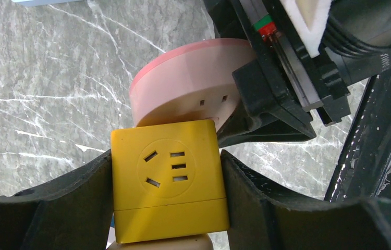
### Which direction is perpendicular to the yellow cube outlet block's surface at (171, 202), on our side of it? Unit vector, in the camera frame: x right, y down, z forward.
(0.06, -0.25, -0.97)

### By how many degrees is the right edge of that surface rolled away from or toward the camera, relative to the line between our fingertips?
0 degrees

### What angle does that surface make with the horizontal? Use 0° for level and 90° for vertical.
25 degrees

